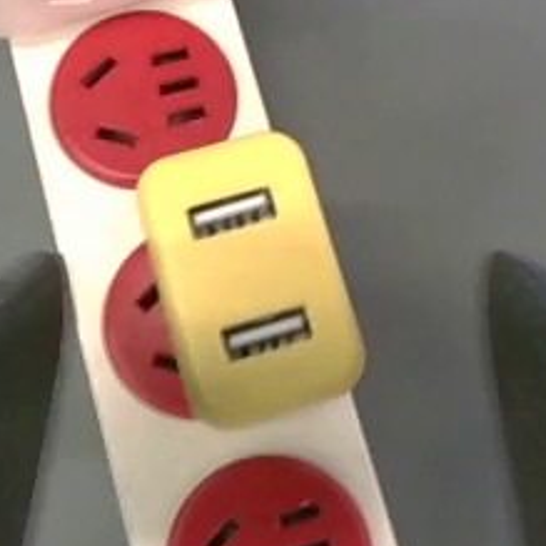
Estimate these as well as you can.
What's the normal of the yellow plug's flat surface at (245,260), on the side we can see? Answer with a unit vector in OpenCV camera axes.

[0.01, -0.11, -0.99]

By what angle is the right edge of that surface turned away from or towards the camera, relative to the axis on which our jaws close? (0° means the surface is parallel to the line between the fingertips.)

away by 1 deg

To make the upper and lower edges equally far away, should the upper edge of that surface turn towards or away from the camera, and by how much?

turn it towards the camera by 7 deg

